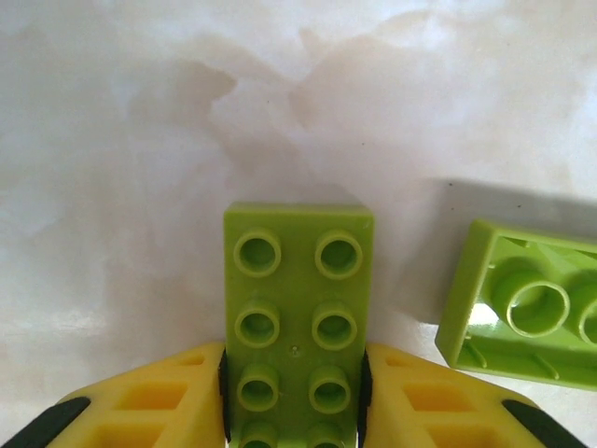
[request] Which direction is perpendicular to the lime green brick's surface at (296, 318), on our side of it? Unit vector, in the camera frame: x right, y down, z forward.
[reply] (0.02, 0.22, -0.98)
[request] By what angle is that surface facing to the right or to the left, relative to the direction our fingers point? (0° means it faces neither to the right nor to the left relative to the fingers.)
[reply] 1 deg right.
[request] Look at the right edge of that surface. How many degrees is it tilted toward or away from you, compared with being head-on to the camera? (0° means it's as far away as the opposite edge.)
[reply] 1 deg away.
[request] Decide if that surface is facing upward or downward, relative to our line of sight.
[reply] Down.
